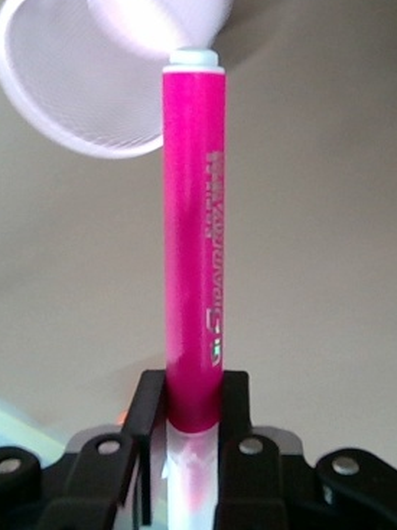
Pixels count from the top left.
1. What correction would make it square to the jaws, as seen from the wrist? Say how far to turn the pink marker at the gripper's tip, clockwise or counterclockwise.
Turn it CCW by 2 degrees
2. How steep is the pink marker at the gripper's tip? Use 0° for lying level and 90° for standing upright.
27 degrees
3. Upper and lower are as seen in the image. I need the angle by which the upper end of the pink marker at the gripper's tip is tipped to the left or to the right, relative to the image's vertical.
0 degrees
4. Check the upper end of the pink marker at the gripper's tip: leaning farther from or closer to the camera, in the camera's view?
Closer
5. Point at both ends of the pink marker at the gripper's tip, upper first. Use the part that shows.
x=193, y=49 and x=194, y=432
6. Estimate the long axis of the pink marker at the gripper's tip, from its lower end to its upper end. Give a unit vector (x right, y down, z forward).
[0.00, -0.93, -0.38]
